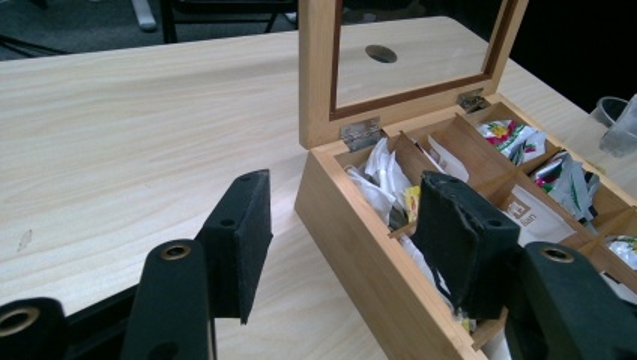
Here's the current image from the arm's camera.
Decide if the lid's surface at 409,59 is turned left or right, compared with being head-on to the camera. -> Right.
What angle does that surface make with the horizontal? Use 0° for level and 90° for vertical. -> 63°.
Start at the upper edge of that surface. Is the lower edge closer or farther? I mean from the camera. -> Farther.
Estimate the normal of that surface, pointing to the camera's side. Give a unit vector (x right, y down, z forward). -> [0.55, 0.36, -0.76]
